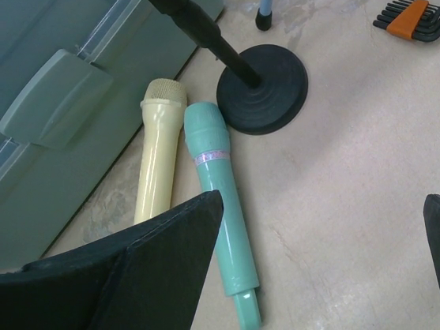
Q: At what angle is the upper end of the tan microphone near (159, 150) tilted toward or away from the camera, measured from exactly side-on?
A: 8 degrees away.
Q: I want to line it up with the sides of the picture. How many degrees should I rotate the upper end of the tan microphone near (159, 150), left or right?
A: Turn it 5 degrees left.
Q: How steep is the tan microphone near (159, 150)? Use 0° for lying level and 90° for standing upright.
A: 7 degrees.
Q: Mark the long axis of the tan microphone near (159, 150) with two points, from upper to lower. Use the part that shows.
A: (165, 78) and (152, 223)
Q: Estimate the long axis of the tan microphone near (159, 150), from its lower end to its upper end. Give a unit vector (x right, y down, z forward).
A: (0.05, -0.99, 0.10)
